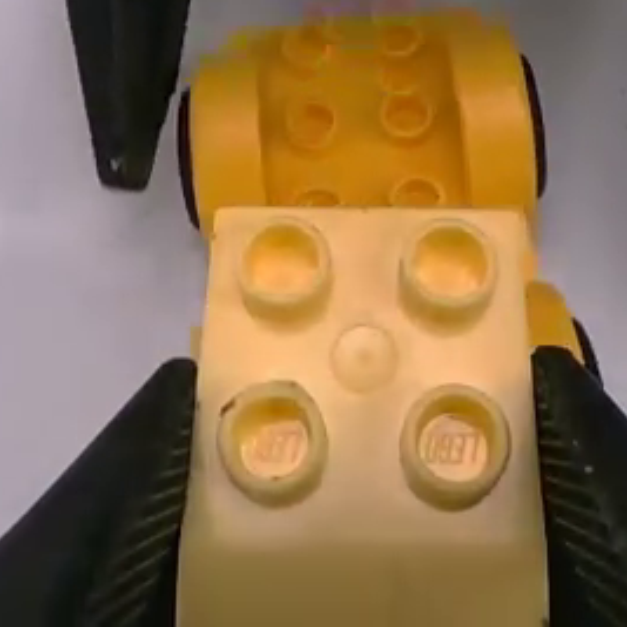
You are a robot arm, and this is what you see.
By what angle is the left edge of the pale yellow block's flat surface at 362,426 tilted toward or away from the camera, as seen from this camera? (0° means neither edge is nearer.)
2 degrees away from the camera
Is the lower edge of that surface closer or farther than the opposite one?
Closer
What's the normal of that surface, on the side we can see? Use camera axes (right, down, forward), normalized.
(-0.08, -0.33, -0.94)
